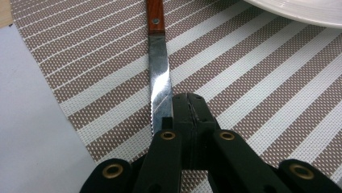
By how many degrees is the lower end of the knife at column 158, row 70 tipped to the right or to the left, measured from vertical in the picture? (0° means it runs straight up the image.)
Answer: Right by 3°.
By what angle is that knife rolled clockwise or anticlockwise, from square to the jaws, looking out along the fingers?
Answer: Anticlockwise by 6°.
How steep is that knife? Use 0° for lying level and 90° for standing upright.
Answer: 1°.
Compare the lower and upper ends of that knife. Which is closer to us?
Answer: Lower.
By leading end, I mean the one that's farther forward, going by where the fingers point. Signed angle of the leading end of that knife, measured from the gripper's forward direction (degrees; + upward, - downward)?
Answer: 52
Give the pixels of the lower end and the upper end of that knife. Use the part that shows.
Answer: column 162, row 134 and column 154, row 0
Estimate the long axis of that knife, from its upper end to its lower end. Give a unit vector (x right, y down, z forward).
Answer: x=0.08, y=0.93, z=-0.35
